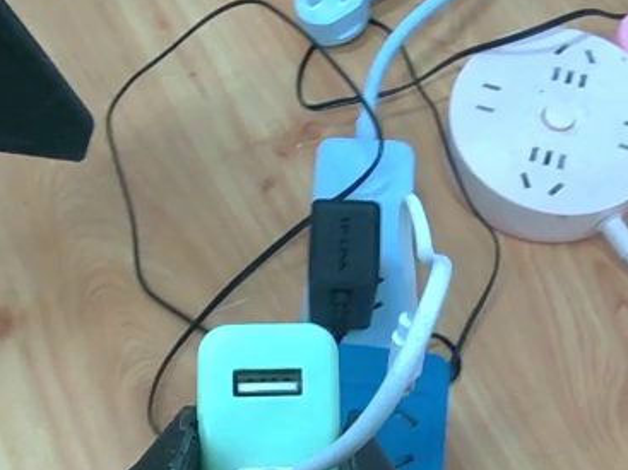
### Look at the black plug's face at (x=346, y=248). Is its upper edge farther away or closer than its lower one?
Farther away.

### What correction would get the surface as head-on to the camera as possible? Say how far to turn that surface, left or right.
0°.

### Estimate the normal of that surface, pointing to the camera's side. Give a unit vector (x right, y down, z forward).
(-0.05, -0.43, -0.90)

